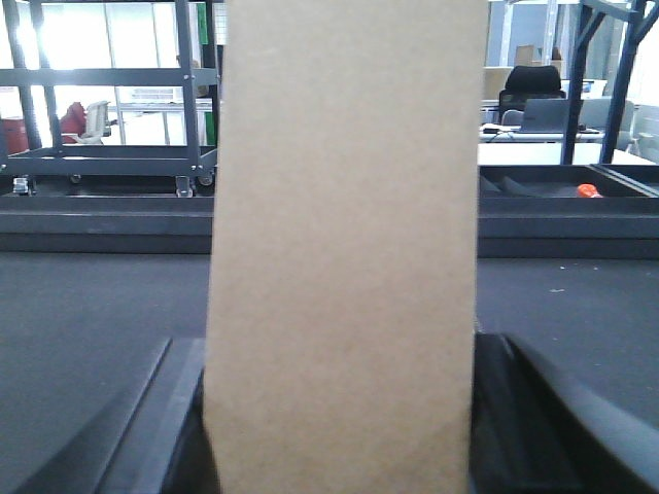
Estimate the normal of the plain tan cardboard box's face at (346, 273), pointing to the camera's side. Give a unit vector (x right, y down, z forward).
(-0.04, -0.01, -1.00)
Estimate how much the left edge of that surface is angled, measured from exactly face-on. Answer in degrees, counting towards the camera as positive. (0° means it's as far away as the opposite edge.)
0
